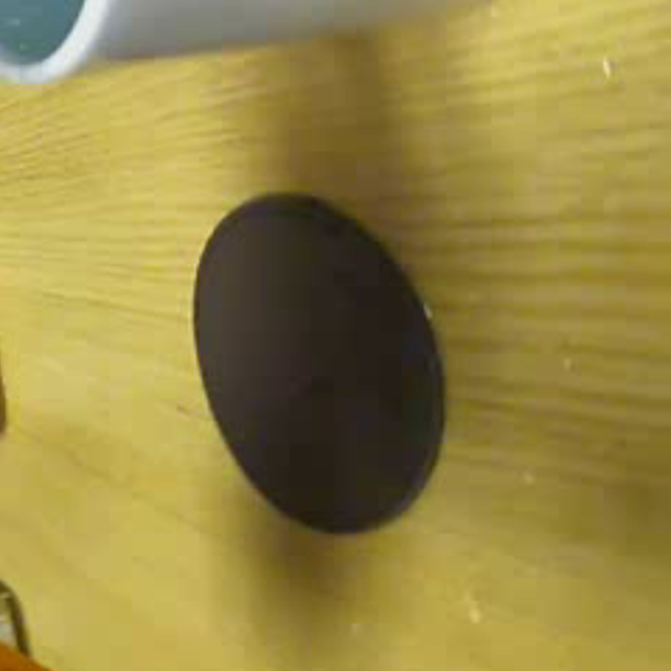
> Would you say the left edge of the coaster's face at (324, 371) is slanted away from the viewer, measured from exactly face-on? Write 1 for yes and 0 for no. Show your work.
Normal (right, down, forward): x=-0.64, y=0.30, z=-0.71
Result: 1
